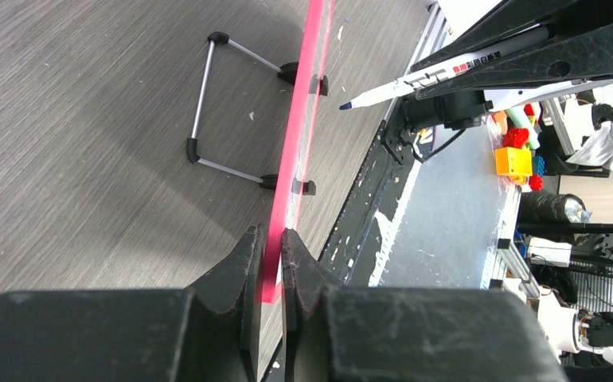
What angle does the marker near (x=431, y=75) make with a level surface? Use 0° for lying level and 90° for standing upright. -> 38°.
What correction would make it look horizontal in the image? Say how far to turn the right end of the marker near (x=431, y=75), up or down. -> Turn it down by 21°.
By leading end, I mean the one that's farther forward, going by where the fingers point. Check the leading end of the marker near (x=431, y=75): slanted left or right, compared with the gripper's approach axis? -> Right.
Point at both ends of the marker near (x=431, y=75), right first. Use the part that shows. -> (x=549, y=31) and (x=340, y=110)
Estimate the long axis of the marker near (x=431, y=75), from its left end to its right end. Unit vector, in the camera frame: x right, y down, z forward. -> [0.93, -0.35, 0.06]
